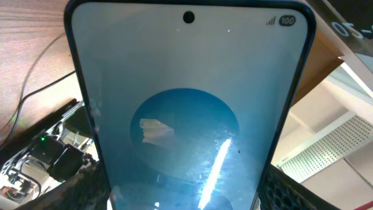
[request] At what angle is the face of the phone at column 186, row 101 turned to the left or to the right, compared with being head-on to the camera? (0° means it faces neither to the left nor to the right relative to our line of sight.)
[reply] 2 deg to the left
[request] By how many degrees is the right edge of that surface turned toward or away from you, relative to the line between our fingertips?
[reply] 1 deg toward me
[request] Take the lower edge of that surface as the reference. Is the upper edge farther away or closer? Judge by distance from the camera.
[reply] closer
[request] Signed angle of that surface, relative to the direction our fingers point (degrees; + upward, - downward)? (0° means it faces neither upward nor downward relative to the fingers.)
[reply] 0
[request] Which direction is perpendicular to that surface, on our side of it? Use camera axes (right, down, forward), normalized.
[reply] [-0.03, 0.44, -0.90]
